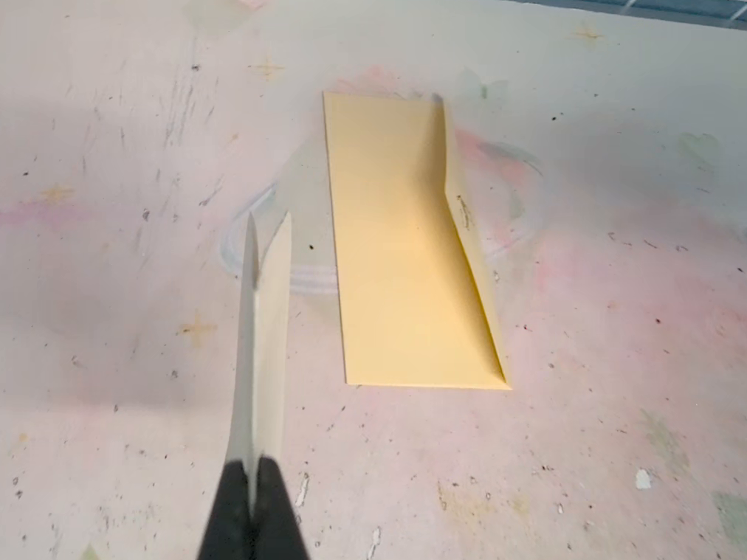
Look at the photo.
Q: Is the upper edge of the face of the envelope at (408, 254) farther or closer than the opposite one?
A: farther
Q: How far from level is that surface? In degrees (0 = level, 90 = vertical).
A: 0°
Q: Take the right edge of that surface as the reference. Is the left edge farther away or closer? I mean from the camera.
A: closer
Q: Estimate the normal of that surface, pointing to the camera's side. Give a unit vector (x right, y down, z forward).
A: x=0.32, y=-0.35, z=-0.88
